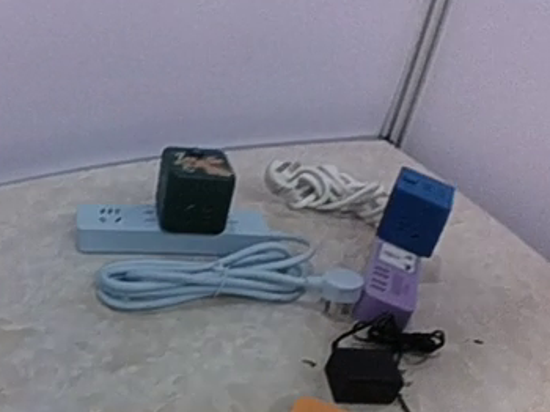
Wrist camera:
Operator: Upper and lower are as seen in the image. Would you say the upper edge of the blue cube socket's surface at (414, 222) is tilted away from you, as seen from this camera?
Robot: Nope.
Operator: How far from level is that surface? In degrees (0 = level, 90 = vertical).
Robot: 90°.
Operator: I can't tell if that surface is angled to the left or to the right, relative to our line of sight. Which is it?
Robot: Left.
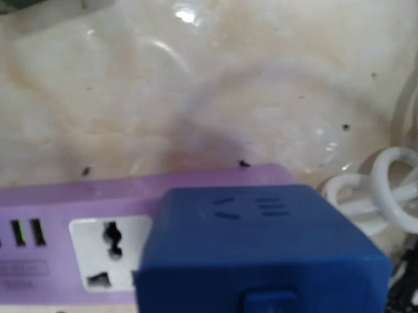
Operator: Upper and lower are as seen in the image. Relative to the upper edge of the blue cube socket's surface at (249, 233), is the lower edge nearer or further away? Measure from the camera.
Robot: Nearer.
